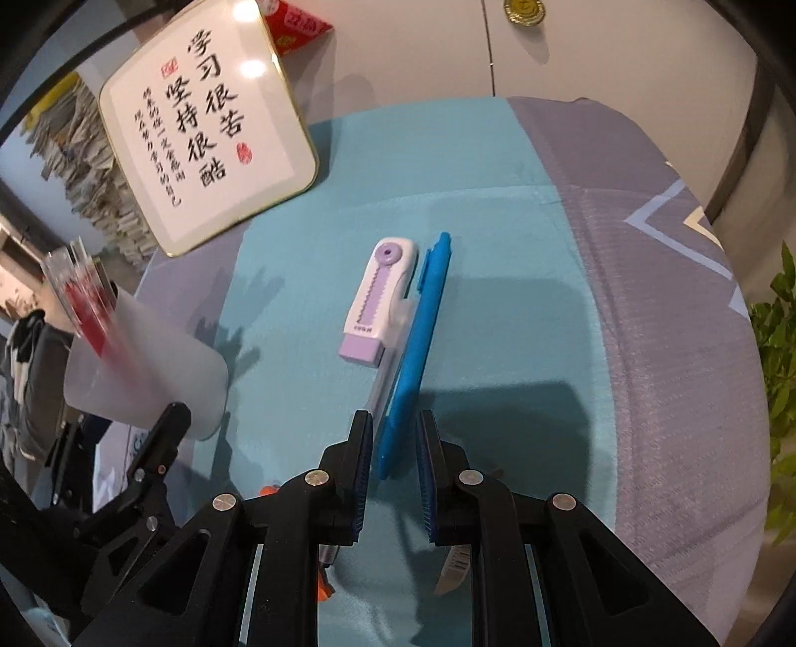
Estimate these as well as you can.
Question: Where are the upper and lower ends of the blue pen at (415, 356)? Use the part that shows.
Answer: (444, 231) and (383, 479)

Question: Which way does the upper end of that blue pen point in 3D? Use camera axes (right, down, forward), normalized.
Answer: x=0.25, y=-0.89, z=0.38

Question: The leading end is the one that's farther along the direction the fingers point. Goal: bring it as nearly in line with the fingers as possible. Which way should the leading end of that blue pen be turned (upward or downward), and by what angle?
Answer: turn it down by 56°

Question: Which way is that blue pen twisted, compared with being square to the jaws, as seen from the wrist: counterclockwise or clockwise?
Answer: CW

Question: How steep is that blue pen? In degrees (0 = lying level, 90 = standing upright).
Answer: 0°

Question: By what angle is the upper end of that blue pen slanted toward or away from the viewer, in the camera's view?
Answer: away by 21°

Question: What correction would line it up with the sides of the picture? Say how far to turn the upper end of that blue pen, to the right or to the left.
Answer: turn it left by 14°

